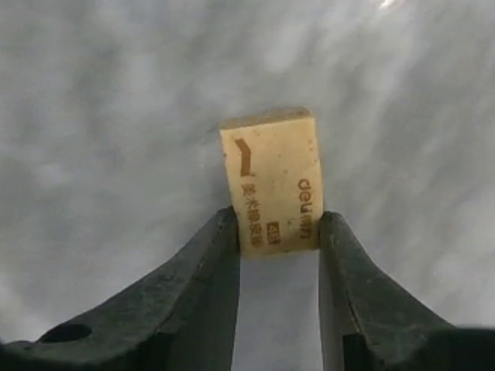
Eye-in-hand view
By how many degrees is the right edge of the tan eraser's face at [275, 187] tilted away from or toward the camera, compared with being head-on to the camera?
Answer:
away by 2 degrees
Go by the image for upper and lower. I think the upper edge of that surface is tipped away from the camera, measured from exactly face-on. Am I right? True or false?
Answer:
false
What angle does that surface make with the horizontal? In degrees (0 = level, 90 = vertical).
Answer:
4 degrees
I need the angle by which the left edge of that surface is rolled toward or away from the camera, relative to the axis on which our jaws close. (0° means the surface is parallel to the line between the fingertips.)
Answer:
toward by 5 degrees
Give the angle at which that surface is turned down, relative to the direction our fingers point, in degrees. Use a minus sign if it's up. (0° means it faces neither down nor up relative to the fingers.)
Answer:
-37
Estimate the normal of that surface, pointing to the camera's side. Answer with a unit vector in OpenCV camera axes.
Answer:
(0.00, 0.28, -0.96)
